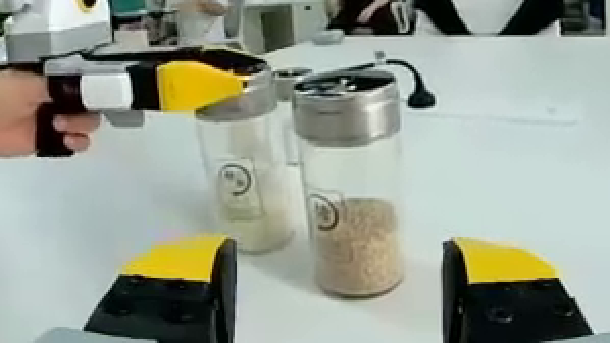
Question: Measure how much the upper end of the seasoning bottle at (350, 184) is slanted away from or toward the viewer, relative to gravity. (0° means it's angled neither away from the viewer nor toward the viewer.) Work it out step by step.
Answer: Ends: upper (342, 73); lower (357, 294)
Axis, lower to upper (right, down, forward): [-0.09, -0.90, -0.42]
Up: [-0.12, -0.90, -0.42]
Result: 0 degrees

